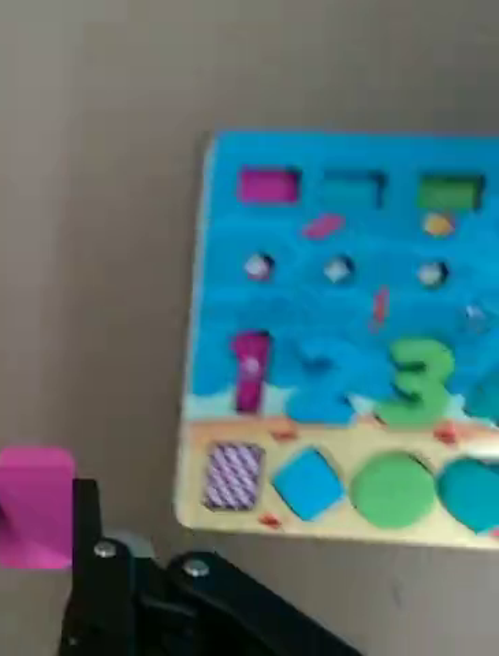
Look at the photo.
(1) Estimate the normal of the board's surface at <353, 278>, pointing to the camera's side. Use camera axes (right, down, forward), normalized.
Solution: x=0.25, y=0.22, z=-0.94
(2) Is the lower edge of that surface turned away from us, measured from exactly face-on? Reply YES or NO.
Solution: YES
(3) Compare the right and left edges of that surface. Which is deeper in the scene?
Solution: The right edge.
